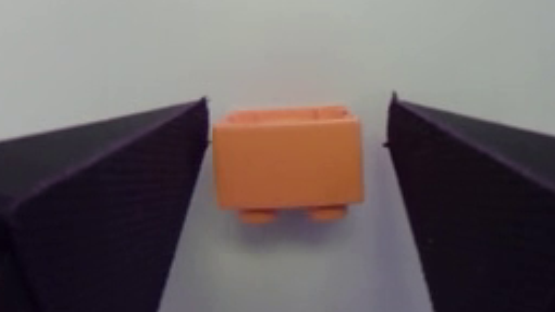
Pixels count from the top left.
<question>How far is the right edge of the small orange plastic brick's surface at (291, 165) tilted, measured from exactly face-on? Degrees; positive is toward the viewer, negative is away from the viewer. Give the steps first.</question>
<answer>Normal (right, down, forward): [-0.07, 0.21, -0.97]
Result: 2</answer>
